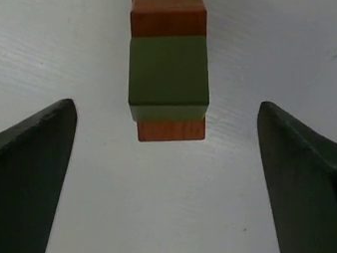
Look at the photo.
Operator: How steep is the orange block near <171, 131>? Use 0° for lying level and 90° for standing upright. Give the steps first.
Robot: Ends: right <205, 130>; left <137, 131>
Axis, left to right (right, down, forward): (1.00, -0.02, 0.07)
Up: (0.03, 0.54, -0.84)
Result: 2 deg.
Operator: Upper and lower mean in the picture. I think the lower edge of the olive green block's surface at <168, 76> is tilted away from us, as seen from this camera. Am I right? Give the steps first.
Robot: Normal (right, down, forward): (0.00, -0.14, -0.99)
Result: No.
